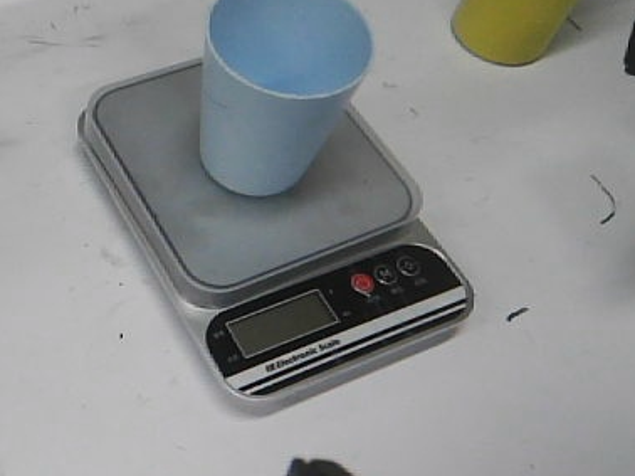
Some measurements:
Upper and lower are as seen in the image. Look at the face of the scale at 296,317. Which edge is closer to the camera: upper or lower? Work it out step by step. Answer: Normal (right, down, forward): [0.33, -0.50, -0.80]
Result: Lower
